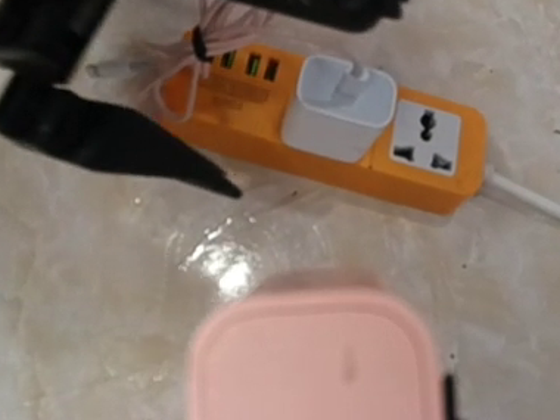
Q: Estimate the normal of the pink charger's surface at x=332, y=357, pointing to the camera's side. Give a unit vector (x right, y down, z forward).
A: (-0.10, -0.19, -0.98)
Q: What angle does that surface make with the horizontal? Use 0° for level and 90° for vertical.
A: 18°
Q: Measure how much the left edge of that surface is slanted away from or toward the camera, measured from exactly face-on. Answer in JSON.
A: {"direction": "away", "degrees": 2}
